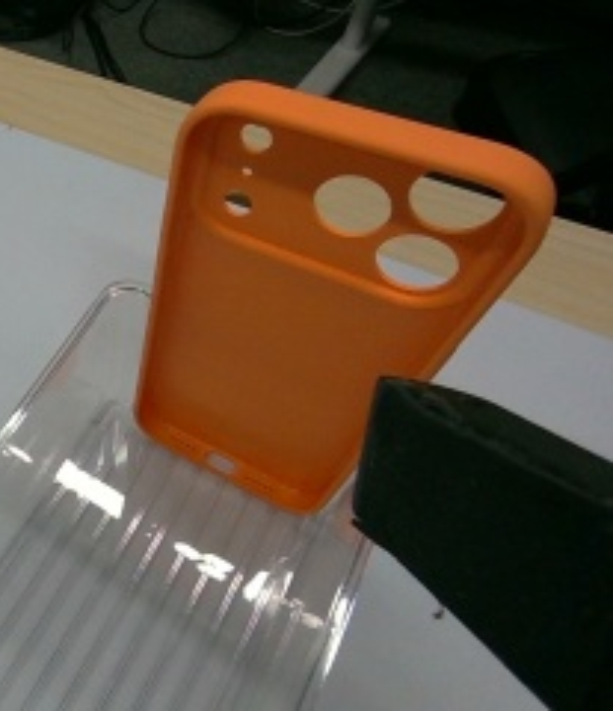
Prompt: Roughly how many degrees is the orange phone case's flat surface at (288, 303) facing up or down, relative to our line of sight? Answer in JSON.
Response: {"direction": "down", "degrees": 41}

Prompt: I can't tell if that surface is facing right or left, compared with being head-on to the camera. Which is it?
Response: left

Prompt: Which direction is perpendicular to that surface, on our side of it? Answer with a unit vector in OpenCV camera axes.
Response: [-0.31, 0.67, -0.67]

